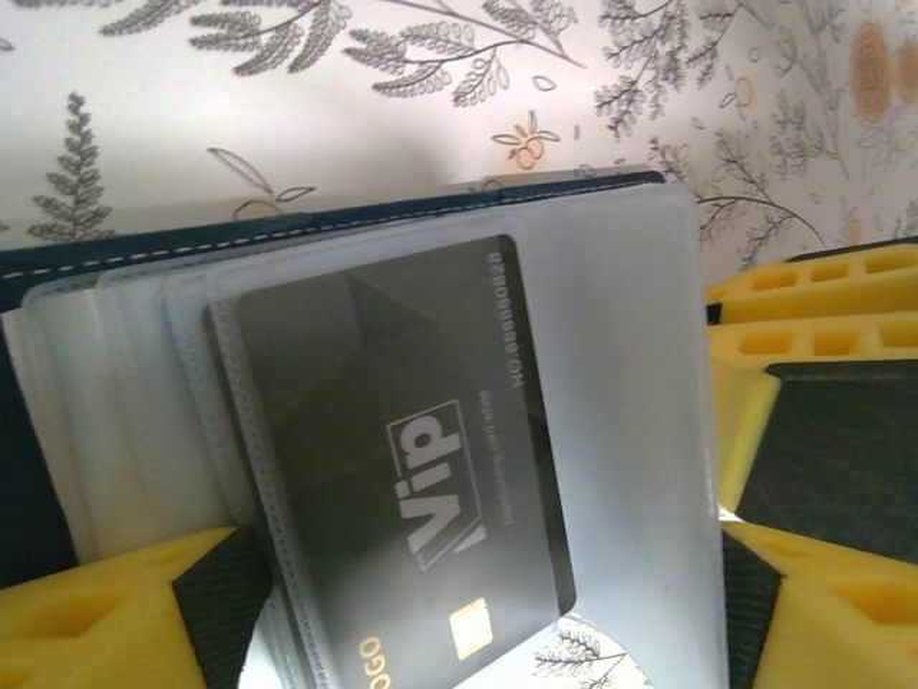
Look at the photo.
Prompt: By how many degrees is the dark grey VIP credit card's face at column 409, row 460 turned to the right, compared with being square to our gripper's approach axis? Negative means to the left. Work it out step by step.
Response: Normal (right, down, forward): x=0.50, y=0.09, z=-0.86
Fingers: x=0.01, y=-0.43, z=0.90
Result: 33

